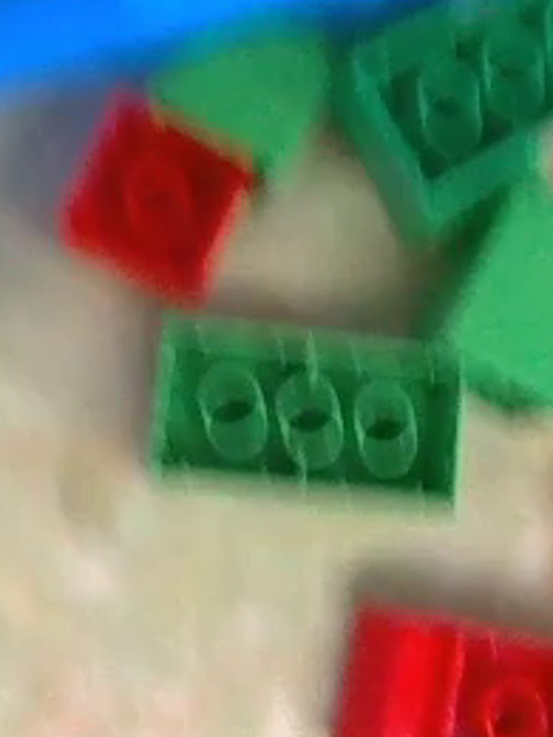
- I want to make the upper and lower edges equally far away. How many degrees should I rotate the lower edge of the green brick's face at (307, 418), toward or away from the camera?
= turn it away from the camera by 1 degree
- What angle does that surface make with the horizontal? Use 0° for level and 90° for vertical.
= 1 degree
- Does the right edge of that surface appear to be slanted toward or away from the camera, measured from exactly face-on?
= away from the camera
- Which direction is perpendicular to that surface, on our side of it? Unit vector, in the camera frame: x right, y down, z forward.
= x=0.19, y=-0.06, z=-0.98
